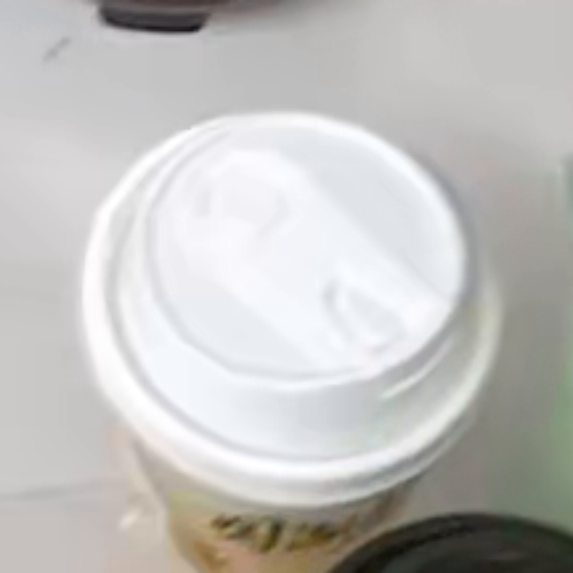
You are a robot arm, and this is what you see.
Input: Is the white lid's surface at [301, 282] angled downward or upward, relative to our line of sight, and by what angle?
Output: 34° up
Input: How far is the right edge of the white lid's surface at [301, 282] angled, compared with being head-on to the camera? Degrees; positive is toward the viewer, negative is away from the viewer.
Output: -7
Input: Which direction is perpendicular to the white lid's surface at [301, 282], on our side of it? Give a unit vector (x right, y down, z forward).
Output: [0.09, -0.55, -0.83]
